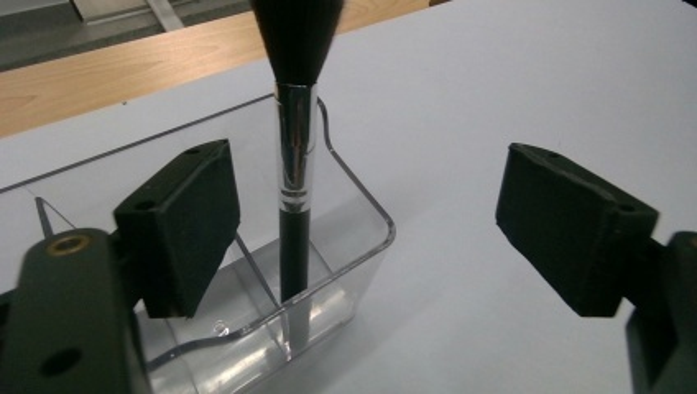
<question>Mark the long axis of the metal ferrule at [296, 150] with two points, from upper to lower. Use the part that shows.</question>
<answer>[297, 85] and [295, 212]</answer>
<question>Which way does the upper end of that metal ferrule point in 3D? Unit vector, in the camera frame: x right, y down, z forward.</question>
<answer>x=0.09, y=-0.85, z=-0.52</answer>
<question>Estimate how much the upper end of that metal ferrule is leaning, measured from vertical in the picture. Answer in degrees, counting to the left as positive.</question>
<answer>-1</answer>
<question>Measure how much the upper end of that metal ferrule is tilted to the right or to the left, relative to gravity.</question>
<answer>right by 2°</answer>
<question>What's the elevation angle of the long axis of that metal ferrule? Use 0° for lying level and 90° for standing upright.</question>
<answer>65°</answer>
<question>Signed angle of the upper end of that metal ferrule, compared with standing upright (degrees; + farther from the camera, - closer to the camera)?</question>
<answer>25</answer>
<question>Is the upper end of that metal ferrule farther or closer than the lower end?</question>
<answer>closer</answer>
